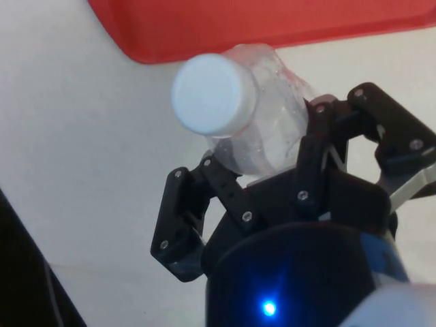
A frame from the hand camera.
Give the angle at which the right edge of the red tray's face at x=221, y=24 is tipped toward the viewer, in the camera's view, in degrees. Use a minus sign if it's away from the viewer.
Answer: -2
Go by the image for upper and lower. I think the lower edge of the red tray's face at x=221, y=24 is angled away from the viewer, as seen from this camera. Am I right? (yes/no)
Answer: yes
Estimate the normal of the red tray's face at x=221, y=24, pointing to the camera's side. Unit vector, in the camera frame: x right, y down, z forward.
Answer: [0.03, 0.60, -0.80]
